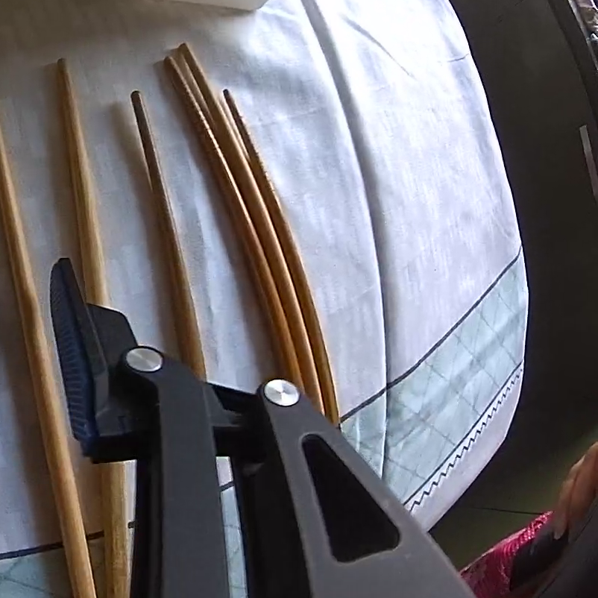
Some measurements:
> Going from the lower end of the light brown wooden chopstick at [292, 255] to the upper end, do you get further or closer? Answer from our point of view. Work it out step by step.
Ends: upper [223, 91]; lower [335, 425]
Axis, lower to upper (right, down, forward): (-0.33, -0.91, -0.24)
Result: Closer
